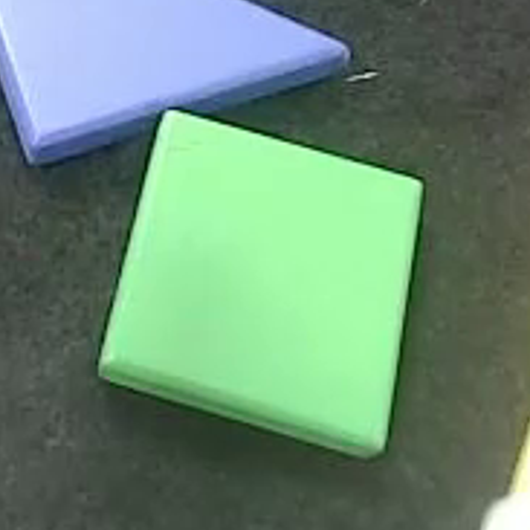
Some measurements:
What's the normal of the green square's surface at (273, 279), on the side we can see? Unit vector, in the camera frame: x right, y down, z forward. [0.18, -0.23, -0.96]
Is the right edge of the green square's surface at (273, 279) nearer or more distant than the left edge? More distant
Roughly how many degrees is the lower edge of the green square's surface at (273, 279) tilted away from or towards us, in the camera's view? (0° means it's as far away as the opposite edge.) Towards us by 13°
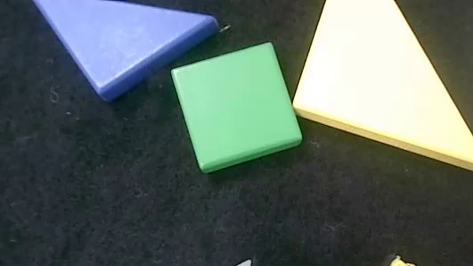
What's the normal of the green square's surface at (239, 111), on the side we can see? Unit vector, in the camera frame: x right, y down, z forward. [-0.02, -0.29, -0.96]
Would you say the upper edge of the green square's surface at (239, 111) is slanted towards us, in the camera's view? Nope
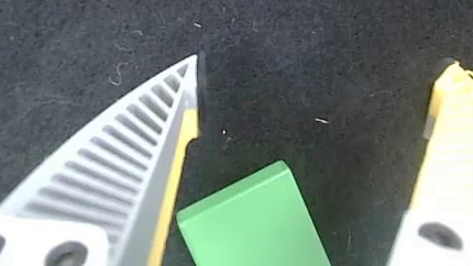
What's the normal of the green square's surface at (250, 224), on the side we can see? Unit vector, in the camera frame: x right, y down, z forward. [0.24, 0.22, -0.94]
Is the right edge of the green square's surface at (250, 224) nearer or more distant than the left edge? More distant
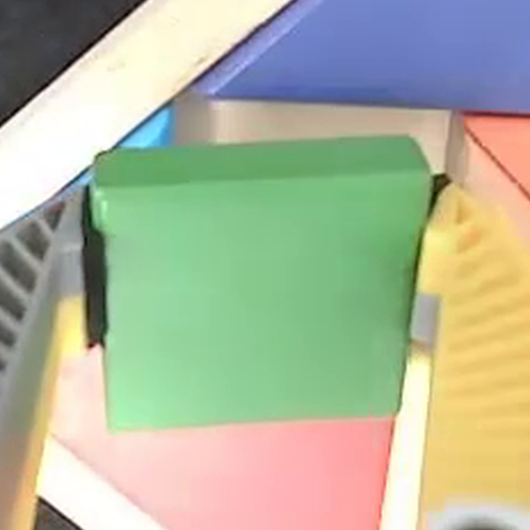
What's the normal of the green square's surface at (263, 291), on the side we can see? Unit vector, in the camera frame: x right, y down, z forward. [0.09, 0.61, -0.79]
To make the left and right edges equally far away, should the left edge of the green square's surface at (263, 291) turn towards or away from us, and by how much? Turn it away from us by 7°
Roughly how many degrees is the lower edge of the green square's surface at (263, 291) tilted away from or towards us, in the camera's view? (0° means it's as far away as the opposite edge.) Away from us by 39°
